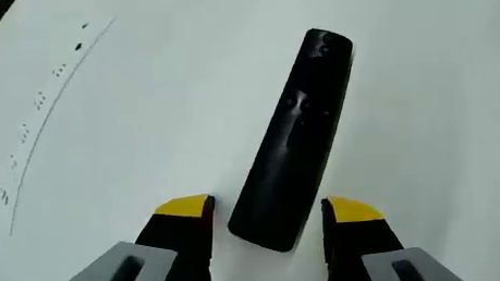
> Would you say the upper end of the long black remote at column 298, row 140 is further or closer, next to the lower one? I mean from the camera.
further
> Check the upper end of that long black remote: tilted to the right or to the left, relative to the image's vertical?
right
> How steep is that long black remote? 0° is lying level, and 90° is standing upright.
1 degree
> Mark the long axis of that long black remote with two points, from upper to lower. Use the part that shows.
column 334, row 33 and column 256, row 244
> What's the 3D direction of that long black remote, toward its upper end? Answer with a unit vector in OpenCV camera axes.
(0.40, -0.89, 0.20)
